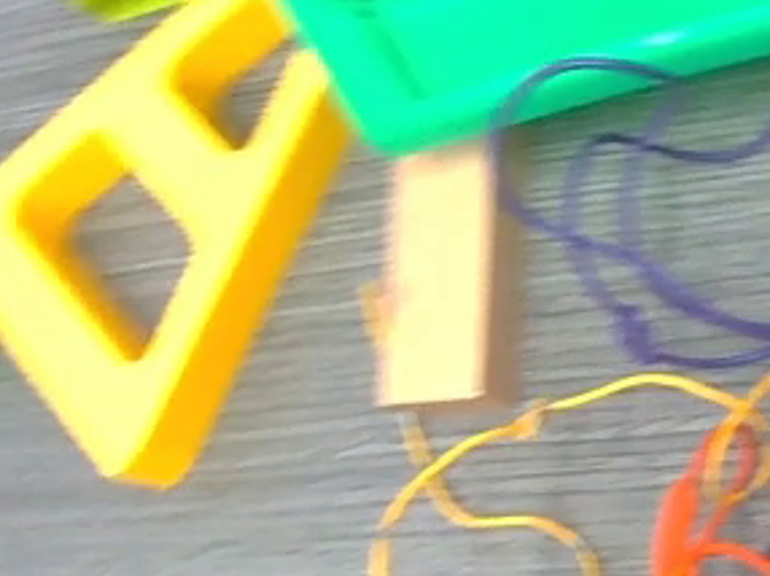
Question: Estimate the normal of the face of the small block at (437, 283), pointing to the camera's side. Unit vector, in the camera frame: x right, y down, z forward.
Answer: (-0.63, -0.30, -0.72)

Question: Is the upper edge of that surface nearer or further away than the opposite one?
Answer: further away

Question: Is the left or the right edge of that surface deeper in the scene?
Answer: left

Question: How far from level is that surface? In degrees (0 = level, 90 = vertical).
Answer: 1°

